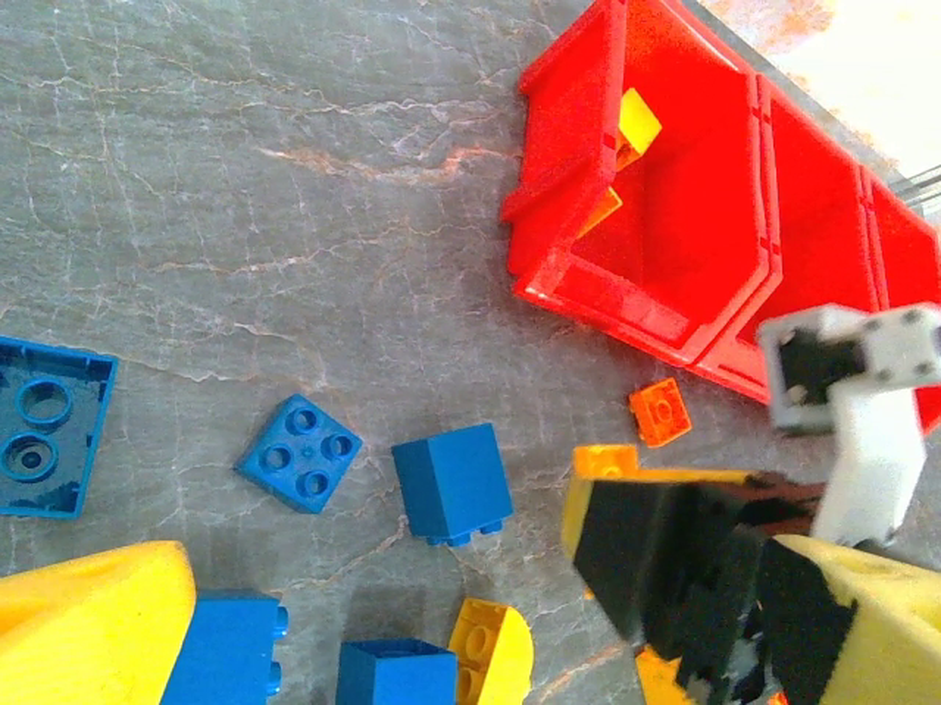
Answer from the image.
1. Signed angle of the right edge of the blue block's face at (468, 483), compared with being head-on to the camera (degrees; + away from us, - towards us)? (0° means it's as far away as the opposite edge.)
33
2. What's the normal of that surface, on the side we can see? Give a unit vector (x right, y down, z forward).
x=0.54, y=-0.23, z=-0.81
